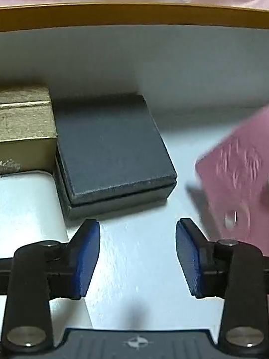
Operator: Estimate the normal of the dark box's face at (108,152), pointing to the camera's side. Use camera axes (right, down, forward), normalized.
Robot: x=0.25, y=-0.47, z=-0.85
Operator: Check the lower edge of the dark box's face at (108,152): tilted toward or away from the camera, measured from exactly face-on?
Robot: toward
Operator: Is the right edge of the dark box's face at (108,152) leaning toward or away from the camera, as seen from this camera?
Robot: away
